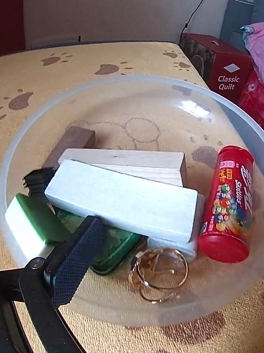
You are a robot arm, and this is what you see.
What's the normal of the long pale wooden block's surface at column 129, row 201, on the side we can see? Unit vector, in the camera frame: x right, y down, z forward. (-0.13, -0.56, -0.82)
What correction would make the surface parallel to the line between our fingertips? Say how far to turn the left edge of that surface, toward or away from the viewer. turn it 5° away from the viewer
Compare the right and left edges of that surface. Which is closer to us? the right edge
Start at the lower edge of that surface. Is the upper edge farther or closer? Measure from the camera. farther
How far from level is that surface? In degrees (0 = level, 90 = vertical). 7°
